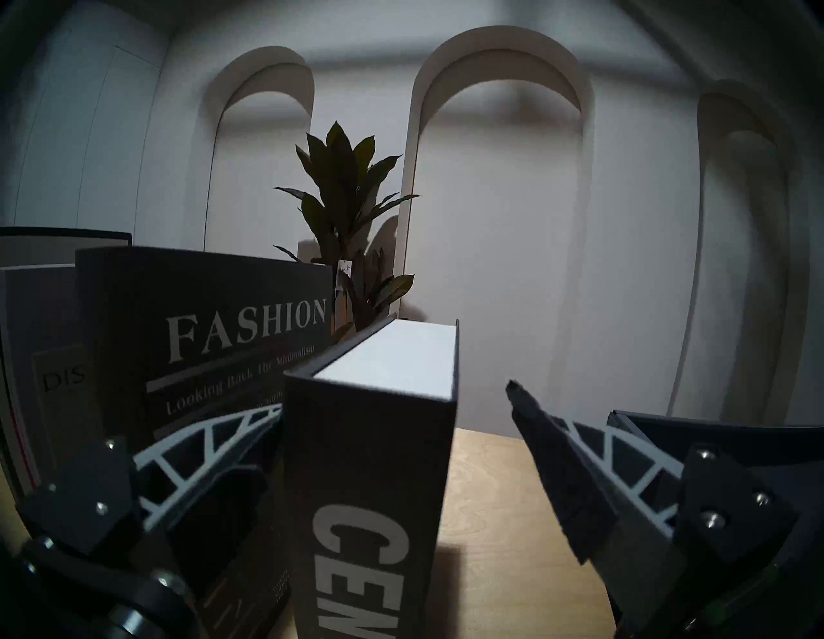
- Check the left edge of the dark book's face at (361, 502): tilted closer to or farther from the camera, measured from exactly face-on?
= farther
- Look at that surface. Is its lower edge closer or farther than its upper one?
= farther
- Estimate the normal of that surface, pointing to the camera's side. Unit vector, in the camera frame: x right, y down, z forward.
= [-0.15, 0.13, -0.98]
